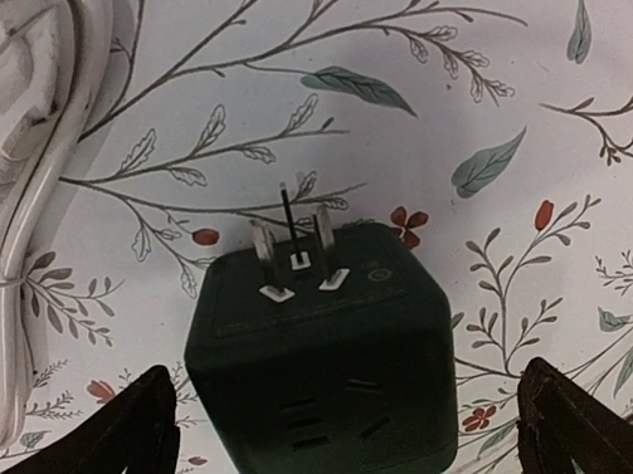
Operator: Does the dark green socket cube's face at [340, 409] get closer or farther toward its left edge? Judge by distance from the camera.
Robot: closer
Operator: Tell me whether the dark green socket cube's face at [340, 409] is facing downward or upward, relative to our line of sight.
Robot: downward
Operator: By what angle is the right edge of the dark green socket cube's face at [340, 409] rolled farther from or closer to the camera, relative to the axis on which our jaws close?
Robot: 9 degrees farther from the camera
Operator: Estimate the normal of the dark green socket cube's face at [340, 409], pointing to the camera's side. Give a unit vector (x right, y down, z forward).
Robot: (0.10, 0.34, -0.93)
